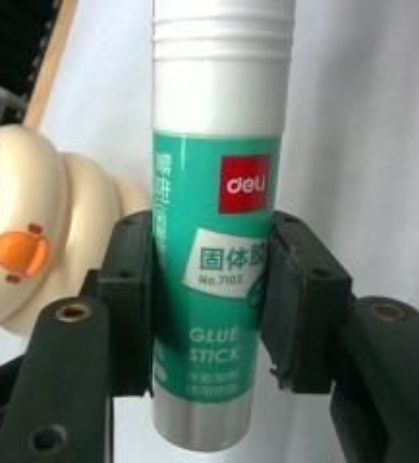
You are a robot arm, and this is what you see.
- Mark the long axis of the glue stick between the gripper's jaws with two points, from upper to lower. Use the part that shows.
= (x=225, y=0) and (x=198, y=449)
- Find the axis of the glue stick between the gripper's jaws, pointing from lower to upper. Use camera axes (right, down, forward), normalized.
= x=0.06, y=-0.96, z=-0.27
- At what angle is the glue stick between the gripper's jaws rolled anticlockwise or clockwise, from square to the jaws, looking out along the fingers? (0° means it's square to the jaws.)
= Clockwise by 2°.
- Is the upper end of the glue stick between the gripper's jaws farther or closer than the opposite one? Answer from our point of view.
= Closer.
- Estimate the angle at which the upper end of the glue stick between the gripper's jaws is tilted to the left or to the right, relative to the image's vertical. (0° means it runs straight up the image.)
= Right by 3°.
